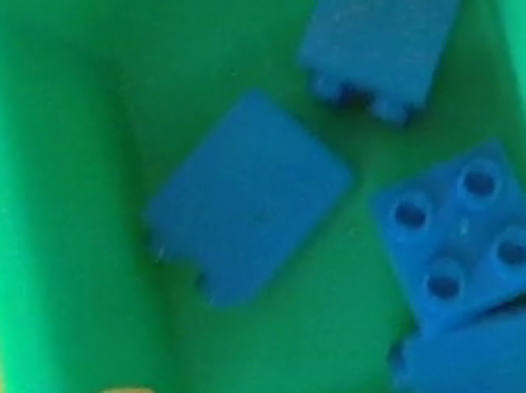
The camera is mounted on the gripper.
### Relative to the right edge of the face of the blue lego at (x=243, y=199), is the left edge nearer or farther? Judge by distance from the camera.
Farther

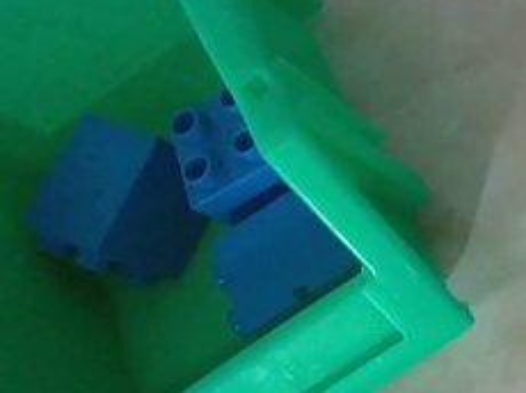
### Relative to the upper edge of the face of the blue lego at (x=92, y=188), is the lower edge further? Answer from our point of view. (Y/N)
N

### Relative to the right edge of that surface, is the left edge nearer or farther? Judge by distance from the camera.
Farther

